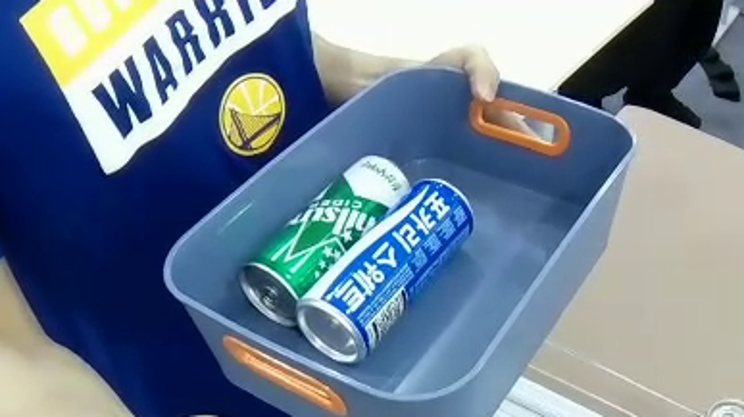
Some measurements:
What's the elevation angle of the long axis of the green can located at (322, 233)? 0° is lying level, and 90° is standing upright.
3°

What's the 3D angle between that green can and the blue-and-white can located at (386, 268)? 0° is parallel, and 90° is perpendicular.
1°

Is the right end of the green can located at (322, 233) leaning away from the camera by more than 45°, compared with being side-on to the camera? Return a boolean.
false

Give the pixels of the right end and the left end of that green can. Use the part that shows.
(396, 165) and (251, 303)

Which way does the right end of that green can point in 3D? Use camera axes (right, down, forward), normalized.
[0.59, -0.57, 0.57]

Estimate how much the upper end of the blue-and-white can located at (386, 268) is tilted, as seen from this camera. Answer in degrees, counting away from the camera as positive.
33

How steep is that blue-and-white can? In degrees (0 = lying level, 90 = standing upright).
2°

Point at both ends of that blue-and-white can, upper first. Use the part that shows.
(459, 191) and (316, 347)

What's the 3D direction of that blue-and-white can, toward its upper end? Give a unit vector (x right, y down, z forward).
[0.58, -0.58, 0.57]

